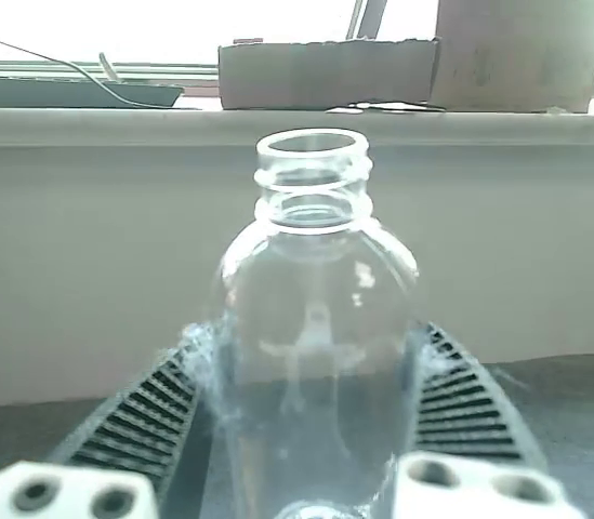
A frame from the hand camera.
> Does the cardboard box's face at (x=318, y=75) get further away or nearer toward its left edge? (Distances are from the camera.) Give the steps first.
Normal (right, down, forward): [0.14, 0.38, -0.92]
Result: nearer
